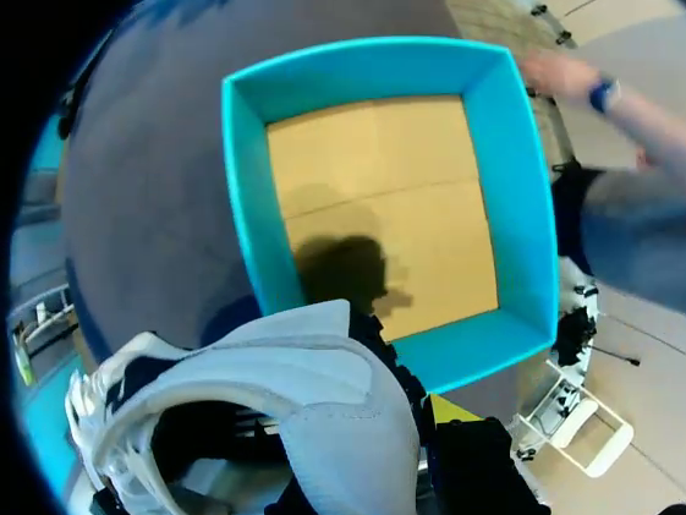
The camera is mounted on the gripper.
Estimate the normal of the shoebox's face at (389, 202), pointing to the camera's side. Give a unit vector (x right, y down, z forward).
[-0.02, 0.12, -0.99]
